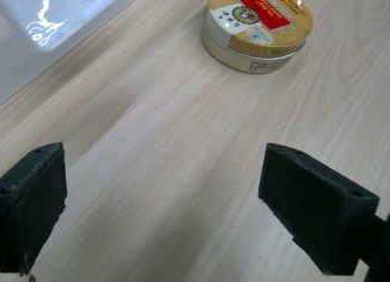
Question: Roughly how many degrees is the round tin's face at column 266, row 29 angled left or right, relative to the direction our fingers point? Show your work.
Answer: Normal (right, down, forward): [0.24, -0.46, -0.86]
Fingers: [-0.20, -0.30, 0.93]
Result: 4° right

